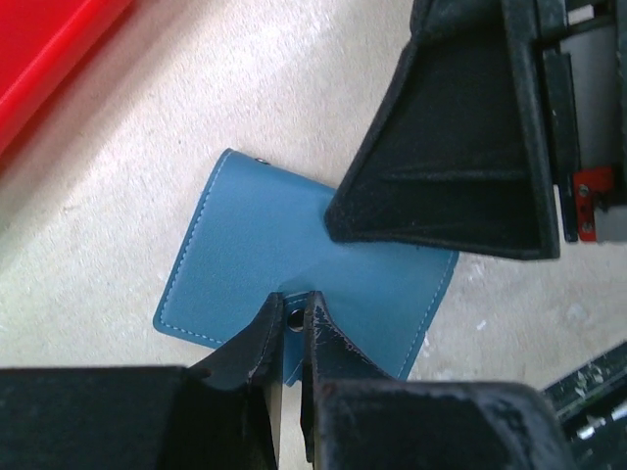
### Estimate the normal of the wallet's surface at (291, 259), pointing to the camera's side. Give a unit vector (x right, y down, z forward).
x=0.01, y=0.07, z=-1.00

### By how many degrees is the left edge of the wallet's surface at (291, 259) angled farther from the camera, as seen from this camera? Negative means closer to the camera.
3

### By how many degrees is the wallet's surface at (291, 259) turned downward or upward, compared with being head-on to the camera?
down by 8 degrees

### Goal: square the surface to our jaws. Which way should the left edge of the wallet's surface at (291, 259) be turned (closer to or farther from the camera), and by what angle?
0 degrees

